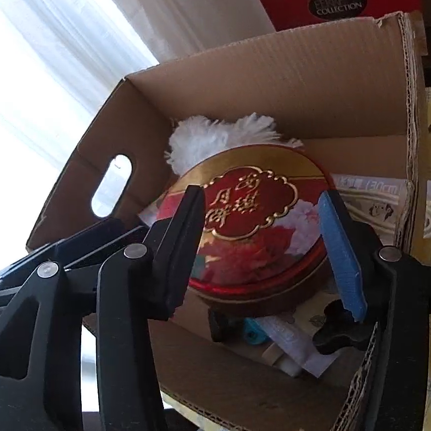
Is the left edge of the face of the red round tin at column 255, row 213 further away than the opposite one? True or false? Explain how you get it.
Normal (right, down, forward): [-0.32, -0.54, -0.78]
Result: true

